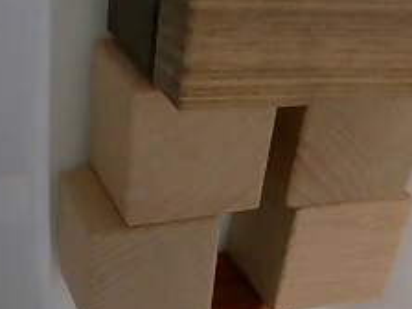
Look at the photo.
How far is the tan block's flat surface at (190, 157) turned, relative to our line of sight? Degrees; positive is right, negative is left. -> 18
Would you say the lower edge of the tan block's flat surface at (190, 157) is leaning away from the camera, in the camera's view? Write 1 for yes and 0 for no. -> 1
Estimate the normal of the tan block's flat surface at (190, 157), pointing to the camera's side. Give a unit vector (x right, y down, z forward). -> [0.29, 0.44, -0.85]
